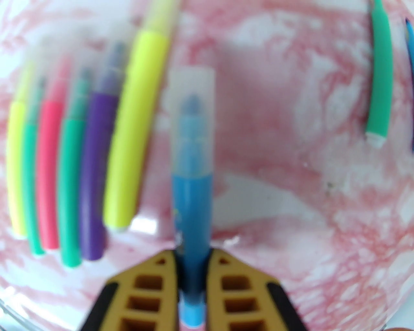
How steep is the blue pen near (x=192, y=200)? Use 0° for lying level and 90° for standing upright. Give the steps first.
Ends: upper (x=192, y=66); lower (x=193, y=328)
Axis, lower to upper (right, down, forward): (0.01, -0.97, -0.25)
Up: (0.02, 0.22, -0.98)
Result: 2°
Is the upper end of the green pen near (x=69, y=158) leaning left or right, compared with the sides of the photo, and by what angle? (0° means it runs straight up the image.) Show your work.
Ends: upper (x=90, y=51); lower (x=72, y=267)
Result: right by 5°
